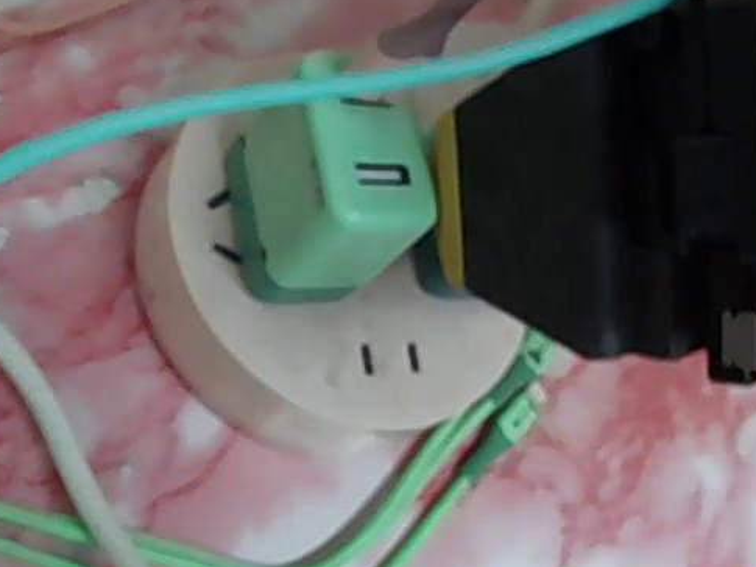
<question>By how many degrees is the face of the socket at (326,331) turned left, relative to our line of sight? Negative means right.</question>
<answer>-25</answer>
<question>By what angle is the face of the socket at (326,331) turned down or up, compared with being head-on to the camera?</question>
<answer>17° up.</answer>
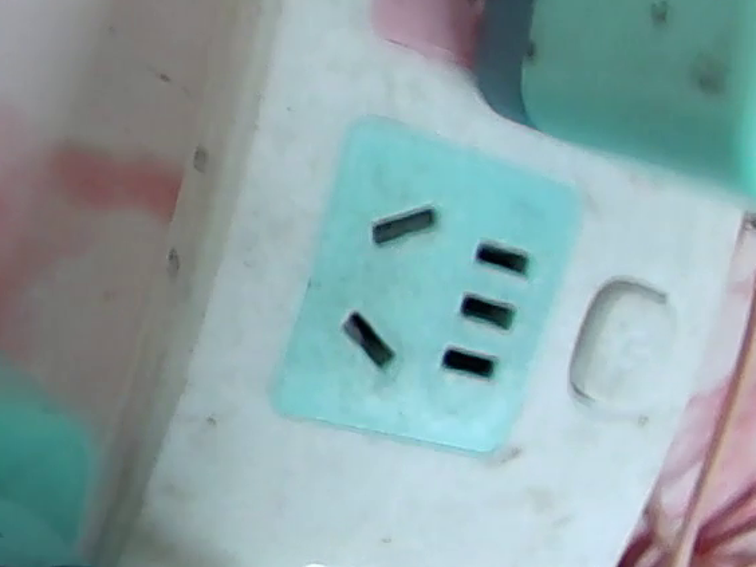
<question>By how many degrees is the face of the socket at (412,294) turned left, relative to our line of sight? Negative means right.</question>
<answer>-21</answer>
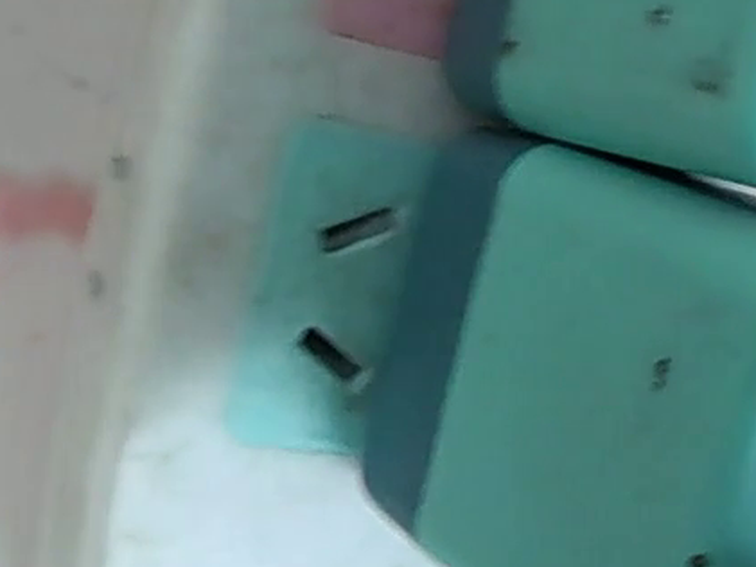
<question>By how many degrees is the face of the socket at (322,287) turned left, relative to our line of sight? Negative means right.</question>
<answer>-17</answer>
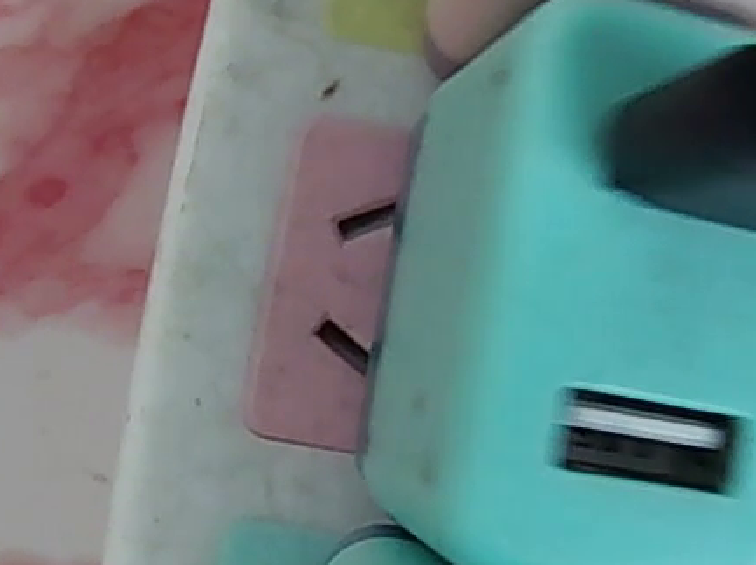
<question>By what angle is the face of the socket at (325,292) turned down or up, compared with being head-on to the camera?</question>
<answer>3° up.</answer>
